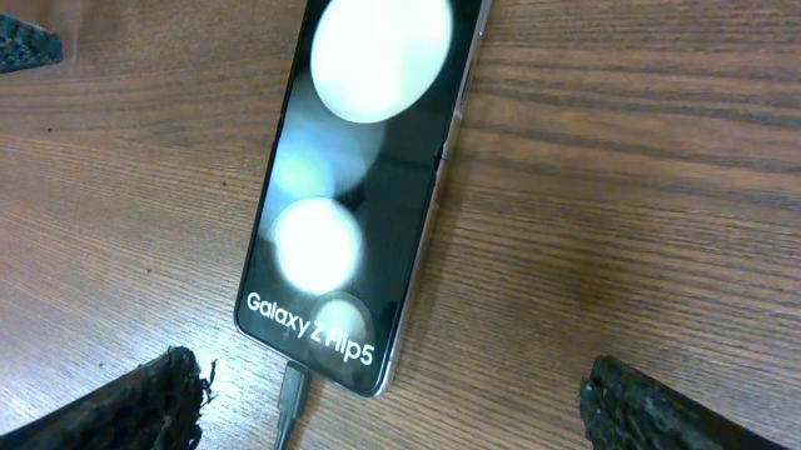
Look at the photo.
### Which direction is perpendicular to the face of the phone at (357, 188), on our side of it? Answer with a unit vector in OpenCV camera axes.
x=-0.42, y=-0.09, z=-0.90

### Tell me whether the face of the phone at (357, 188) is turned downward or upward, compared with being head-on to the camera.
up

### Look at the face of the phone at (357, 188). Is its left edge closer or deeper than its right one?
deeper

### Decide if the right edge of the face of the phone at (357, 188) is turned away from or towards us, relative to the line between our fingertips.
towards

